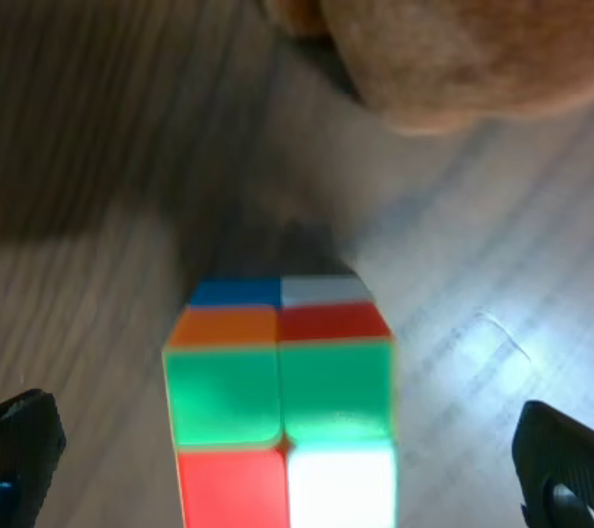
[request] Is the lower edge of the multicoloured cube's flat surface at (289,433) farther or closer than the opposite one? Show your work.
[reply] Normal (right, down, forward): x=0.01, y=0.22, z=-0.98
Result: farther
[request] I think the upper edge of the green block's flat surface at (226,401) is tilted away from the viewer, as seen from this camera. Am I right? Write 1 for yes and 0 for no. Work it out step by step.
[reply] Normal (right, down, forward): x=0.02, y=0.21, z=-0.98
Result: 0
